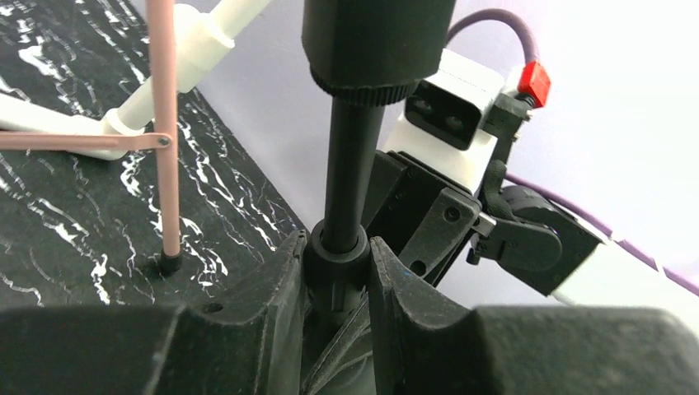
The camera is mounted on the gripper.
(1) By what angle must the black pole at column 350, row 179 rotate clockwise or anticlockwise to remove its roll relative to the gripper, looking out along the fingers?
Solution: Turn it 5 deg anticlockwise
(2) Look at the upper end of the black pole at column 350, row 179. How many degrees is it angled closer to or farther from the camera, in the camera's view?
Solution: 47 deg closer
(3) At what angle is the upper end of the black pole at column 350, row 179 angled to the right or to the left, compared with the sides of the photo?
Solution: 9 deg right
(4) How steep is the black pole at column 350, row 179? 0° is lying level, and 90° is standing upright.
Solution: 43 deg
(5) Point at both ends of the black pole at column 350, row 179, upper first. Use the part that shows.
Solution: column 362, row 102 and column 339, row 253
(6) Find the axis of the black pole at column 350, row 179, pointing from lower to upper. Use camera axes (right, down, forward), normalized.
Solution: [0.10, -0.67, -0.74]
